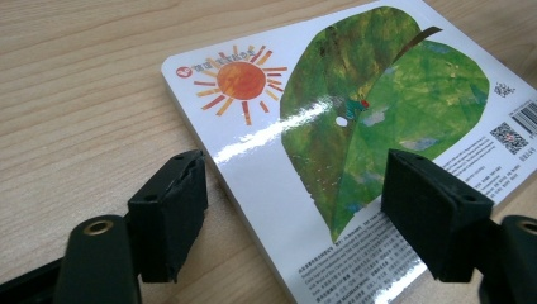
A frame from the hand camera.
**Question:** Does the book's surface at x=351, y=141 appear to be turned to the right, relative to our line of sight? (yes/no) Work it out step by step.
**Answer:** Normal (right, down, forward): [0.15, -0.47, -0.87]
Result: Yes

